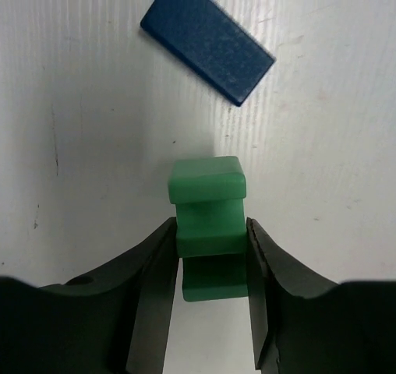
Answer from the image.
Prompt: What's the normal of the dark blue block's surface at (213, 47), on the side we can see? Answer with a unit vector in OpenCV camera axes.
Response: [0.06, 0.32, -0.95]

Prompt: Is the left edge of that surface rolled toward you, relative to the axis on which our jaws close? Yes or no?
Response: Yes.

